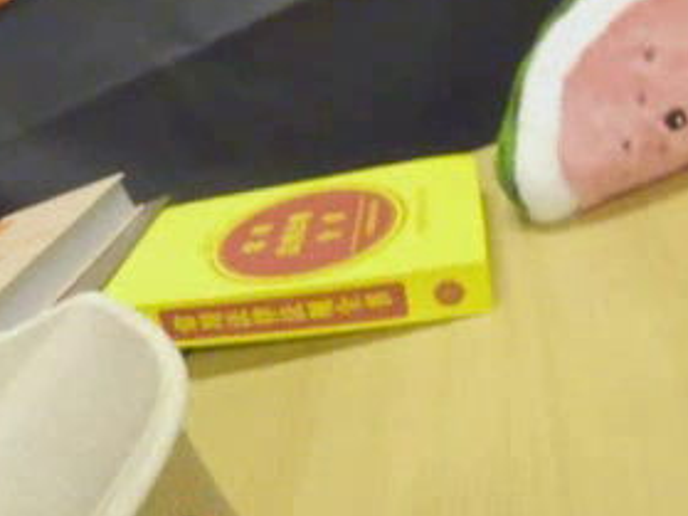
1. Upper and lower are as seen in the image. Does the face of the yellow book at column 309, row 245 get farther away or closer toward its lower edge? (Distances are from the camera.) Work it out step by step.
Normal (right, down, forward): (-0.25, -0.83, -0.50)
Result: Closer.
